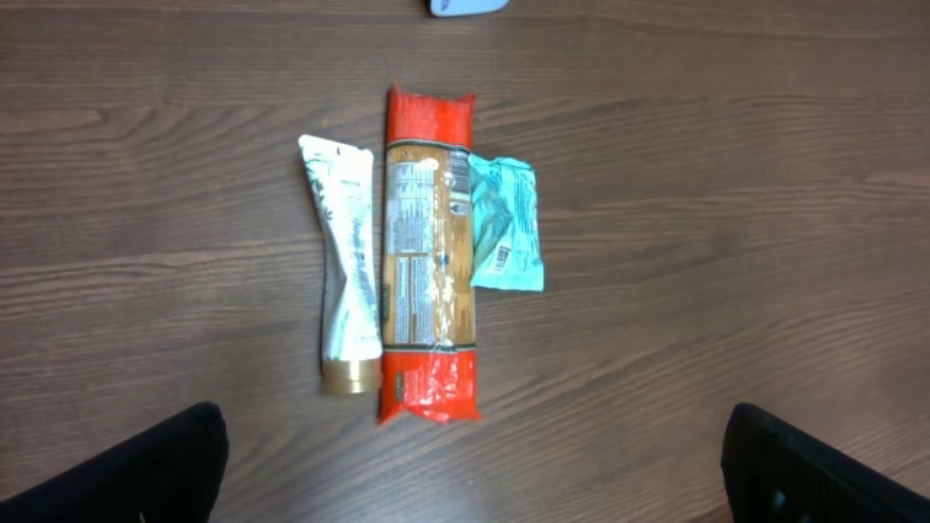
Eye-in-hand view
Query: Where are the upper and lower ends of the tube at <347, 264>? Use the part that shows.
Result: <340, 135> and <354, 393>
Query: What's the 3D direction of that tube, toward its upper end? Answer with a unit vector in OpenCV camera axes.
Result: (-0.09, -0.99, 0.13)
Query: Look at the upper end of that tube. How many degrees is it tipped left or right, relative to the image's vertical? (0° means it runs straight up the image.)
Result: 3° left
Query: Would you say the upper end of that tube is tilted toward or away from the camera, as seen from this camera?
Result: away
